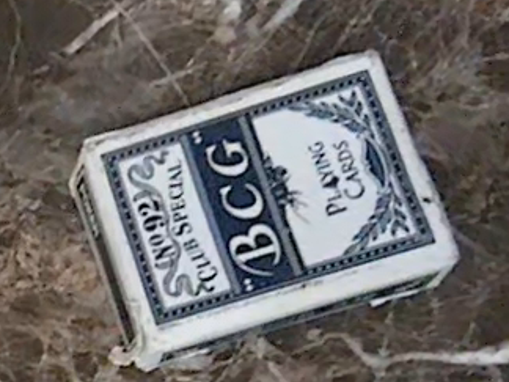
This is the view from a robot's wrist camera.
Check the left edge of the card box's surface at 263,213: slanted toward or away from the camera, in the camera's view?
toward the camera
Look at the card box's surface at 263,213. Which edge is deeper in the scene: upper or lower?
the upper edge
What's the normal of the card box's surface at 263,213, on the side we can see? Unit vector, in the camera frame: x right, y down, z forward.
x=0.20, y=-0.44, z=-0.88
